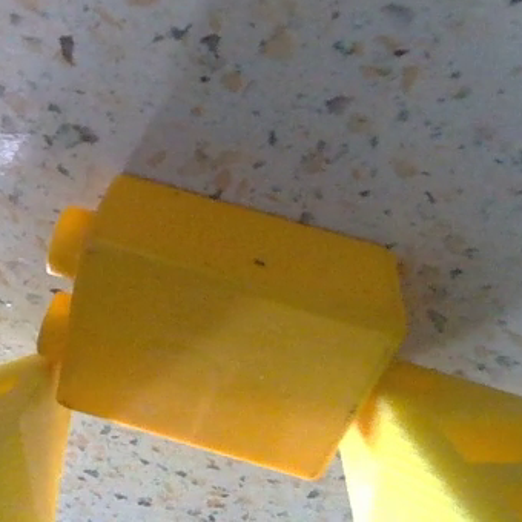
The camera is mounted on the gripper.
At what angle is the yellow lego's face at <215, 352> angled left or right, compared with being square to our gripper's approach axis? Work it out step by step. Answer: Normal (right, down, forward): x=-0.08, y=0.62, z=-0.78
Fingers: x=-0.09, y=-0.58, z=0.81
Result: 9 degrees left
